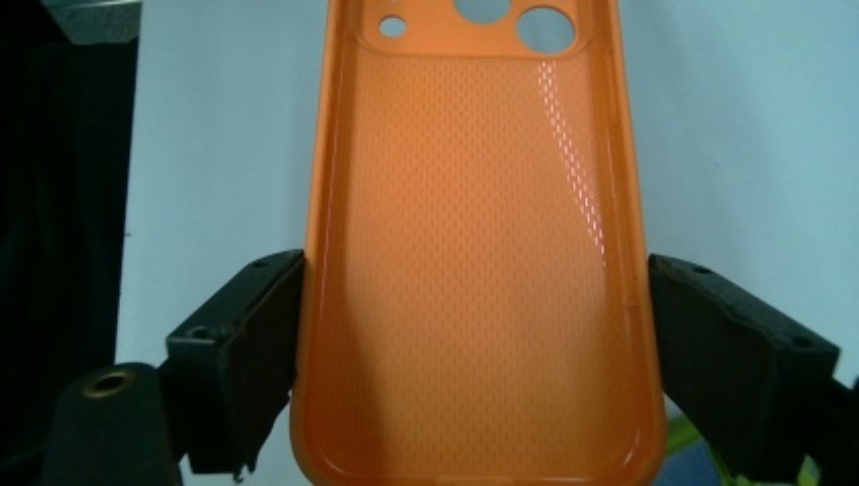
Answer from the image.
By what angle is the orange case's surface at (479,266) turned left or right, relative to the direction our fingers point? 1° left
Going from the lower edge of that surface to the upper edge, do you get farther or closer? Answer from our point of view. farther
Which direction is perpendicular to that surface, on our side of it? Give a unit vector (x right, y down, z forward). [-0.01, -0.25, -0.97]
